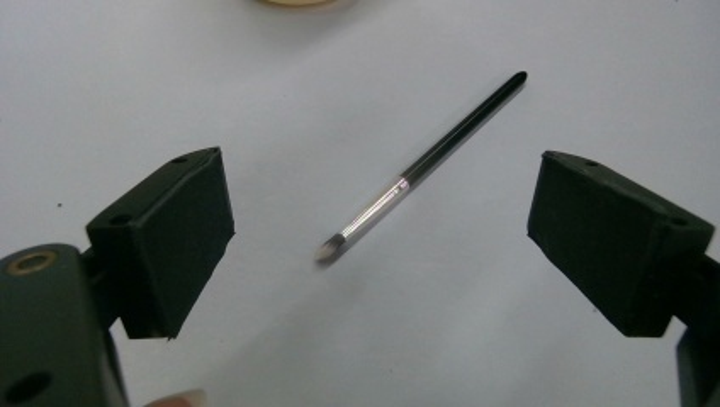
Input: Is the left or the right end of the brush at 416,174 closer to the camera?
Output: the left end
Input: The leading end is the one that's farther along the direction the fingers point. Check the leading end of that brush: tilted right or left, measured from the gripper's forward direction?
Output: right
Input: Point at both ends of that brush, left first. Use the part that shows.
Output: 317,264 and 526,72
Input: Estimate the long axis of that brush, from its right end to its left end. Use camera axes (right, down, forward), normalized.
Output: x=-0.71, y=0.64, z=-0.30
